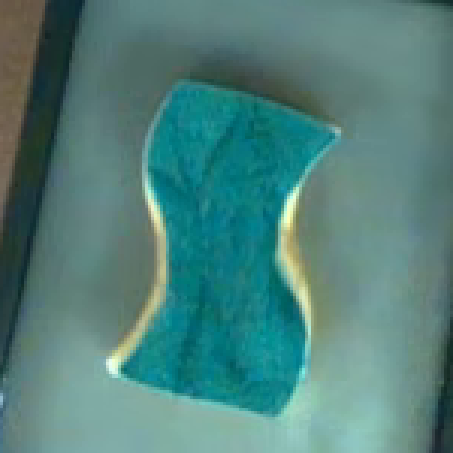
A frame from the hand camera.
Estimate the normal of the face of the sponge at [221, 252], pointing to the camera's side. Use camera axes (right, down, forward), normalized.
[-0.02, 0.09, -1.00]

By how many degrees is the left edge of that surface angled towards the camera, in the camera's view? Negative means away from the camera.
-1

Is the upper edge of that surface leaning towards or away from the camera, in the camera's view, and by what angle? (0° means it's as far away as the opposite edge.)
Towards by 7°

